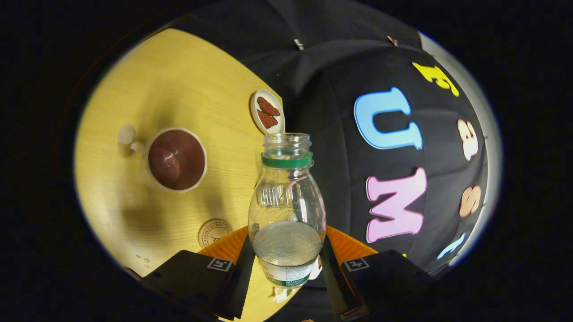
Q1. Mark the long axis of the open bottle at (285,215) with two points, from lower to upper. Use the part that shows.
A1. (283,294) and (288,133)

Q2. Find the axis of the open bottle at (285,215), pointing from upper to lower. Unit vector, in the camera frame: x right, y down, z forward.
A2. (-0.04, 1.00, -0.01)

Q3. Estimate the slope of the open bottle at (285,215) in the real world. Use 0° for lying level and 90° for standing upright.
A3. 12 deg

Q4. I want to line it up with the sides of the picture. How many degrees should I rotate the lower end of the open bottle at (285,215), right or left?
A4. Turn it 2 deg right

